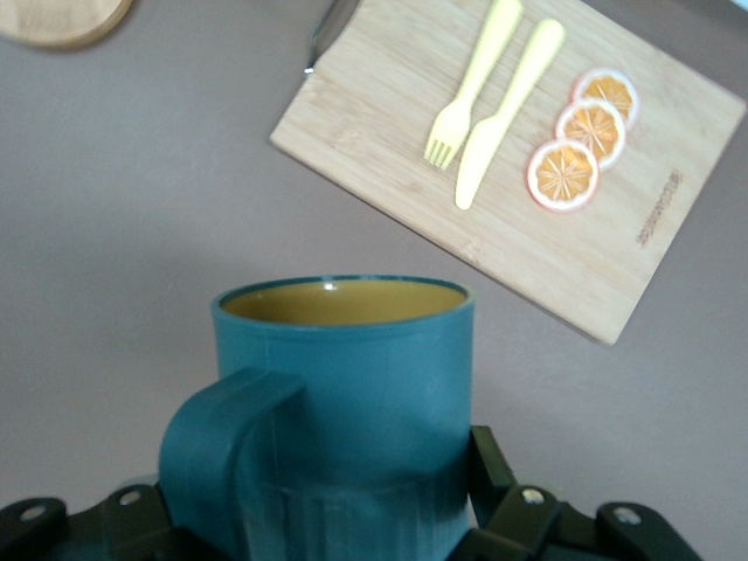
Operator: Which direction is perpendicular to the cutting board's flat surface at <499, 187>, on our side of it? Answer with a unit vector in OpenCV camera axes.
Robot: x=0.04, y=-0.04, z=-1.00
